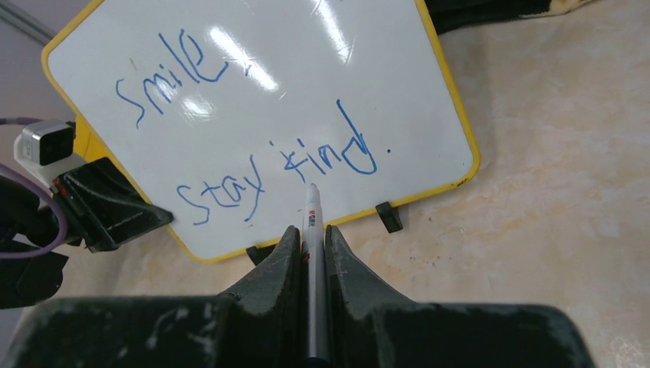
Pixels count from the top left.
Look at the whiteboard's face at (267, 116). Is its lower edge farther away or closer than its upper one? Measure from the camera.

farther away

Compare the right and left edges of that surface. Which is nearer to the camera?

right

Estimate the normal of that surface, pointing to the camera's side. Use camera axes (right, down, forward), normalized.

(-0.24, 0.48, -0.84)

